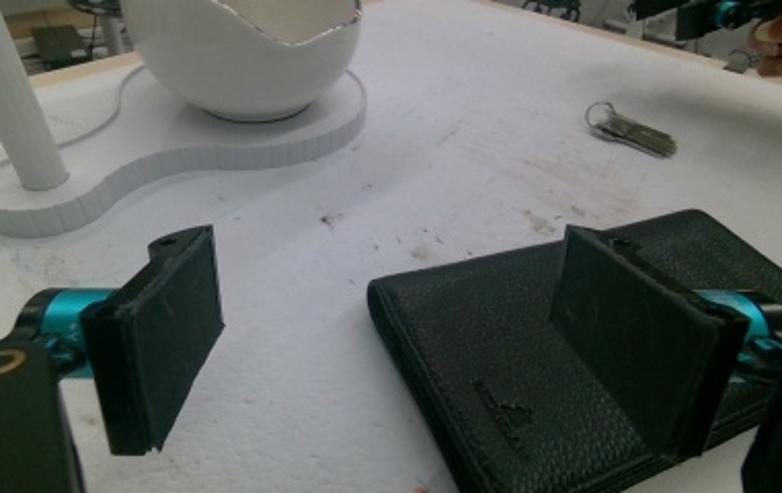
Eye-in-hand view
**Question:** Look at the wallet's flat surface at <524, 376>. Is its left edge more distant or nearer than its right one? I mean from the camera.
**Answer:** nearer

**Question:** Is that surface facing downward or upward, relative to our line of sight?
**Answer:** upward

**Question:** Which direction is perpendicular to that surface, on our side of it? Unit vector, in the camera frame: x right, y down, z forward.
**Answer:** [0.15, -0.73, -0.67]

